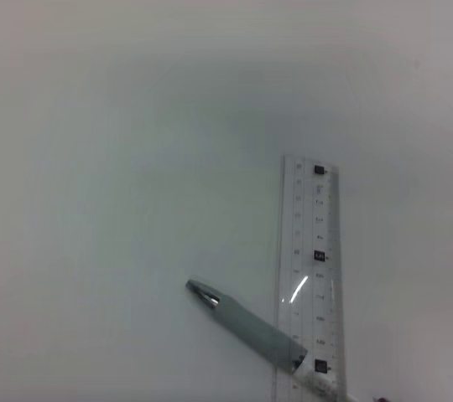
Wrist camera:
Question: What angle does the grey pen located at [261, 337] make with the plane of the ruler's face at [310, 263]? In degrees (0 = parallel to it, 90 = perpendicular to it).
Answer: 2 degrees

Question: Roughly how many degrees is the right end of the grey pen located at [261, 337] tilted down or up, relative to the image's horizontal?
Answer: 38 degrees down

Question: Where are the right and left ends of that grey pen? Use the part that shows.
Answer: [342, 400] and [188, 281]

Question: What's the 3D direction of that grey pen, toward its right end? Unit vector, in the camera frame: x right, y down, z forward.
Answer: [0.80, 0.58, -0.13]

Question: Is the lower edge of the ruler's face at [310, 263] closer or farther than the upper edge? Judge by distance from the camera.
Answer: Closer

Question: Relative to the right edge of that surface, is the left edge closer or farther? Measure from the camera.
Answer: Closer

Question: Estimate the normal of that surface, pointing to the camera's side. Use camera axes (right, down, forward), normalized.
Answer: [0.16, -0.47, -0.87]

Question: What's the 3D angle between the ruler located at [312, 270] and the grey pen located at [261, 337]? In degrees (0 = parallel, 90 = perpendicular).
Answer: 57 degrees

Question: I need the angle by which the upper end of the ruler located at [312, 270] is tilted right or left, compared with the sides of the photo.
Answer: 3 degrees left

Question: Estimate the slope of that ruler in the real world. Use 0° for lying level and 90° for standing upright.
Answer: 1 degree

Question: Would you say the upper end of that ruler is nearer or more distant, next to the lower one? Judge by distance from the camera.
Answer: More distant

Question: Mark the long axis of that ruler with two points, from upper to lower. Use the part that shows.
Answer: [307, 154] and [319, 394]

